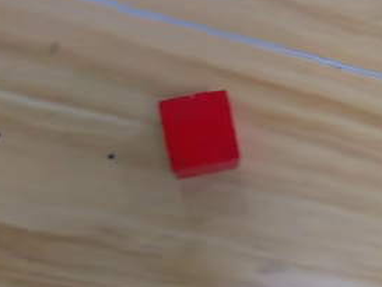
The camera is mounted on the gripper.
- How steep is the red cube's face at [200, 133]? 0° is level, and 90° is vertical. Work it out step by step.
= Normal (right, down, forward): x=-0.02, y=-0.14, z=-0.99
Up: x=-0.01, y=-0.16, z=-0.99
Result: 1°
